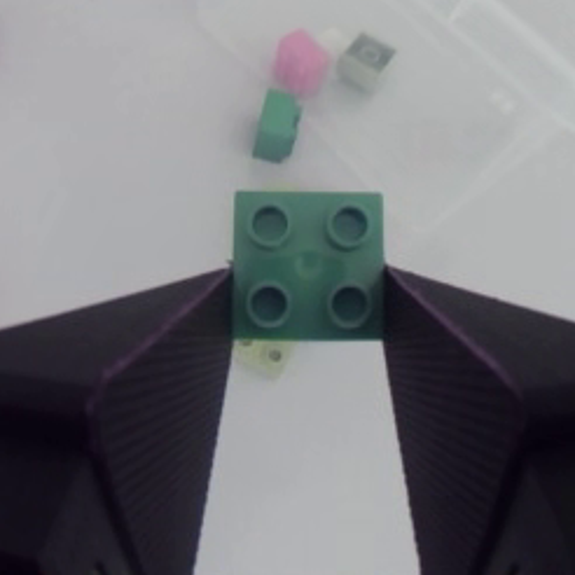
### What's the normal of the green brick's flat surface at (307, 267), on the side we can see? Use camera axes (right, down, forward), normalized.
(-0.04, 0.02, -1.00)

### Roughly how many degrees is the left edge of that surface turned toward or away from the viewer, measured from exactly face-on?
0°

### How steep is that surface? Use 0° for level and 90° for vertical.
22°

